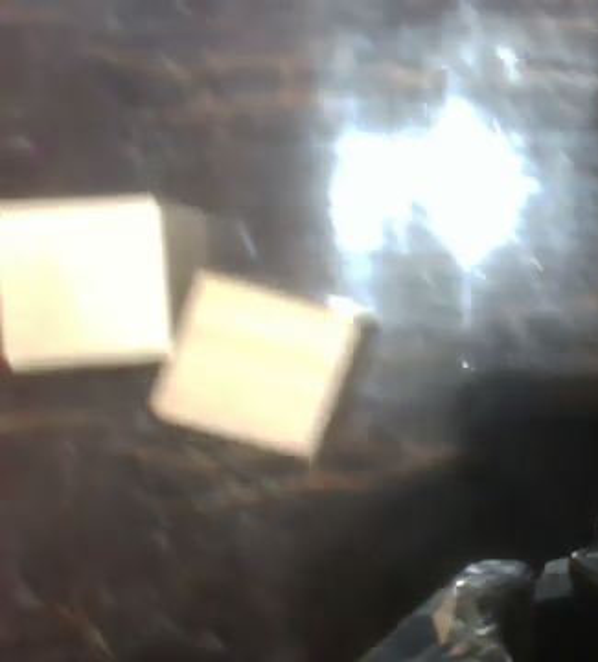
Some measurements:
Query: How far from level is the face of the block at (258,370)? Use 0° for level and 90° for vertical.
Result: 0°
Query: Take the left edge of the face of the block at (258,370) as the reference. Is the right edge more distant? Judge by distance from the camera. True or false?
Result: false
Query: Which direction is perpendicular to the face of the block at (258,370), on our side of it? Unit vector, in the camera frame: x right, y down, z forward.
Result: (-0.20, 0.06, -0.98)
